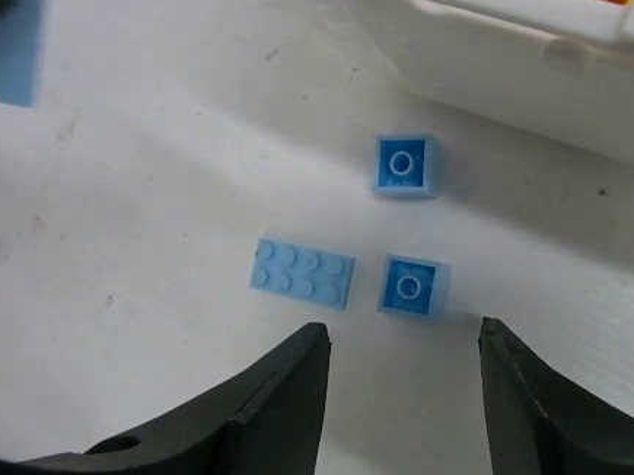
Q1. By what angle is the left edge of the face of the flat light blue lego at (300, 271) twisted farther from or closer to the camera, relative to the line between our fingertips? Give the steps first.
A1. Normal (right, down, forward): x=-0.45, y=-0.10, z=-0.89
Line between the fingertips: x=0.98, y=-0.02, z=-0.19
Result: farther by 16 degrees

